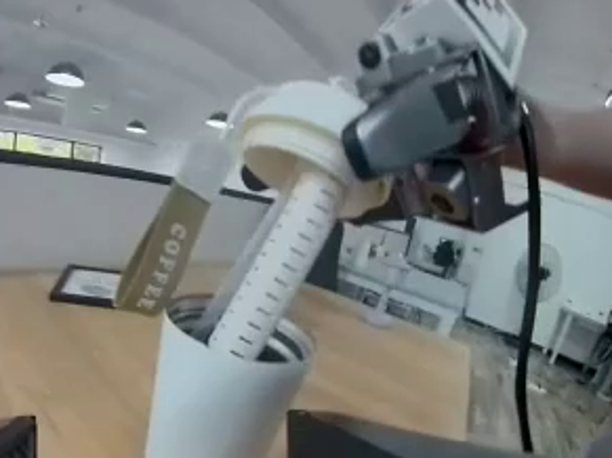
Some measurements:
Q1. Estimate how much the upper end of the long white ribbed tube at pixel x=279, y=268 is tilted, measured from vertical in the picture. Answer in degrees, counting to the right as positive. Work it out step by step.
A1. Ends: upper x=329, y=174; lower x=227, y=357
Result: 29

